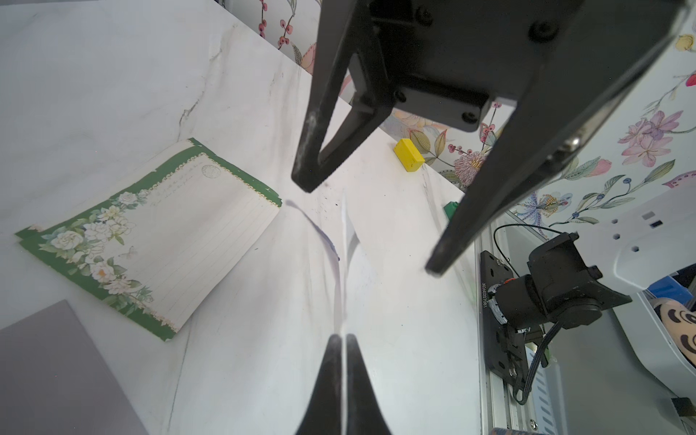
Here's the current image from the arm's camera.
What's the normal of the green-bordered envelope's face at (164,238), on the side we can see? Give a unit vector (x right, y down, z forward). (0.45, -0.55, -0.71)
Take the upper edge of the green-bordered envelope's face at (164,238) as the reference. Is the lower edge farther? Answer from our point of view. No
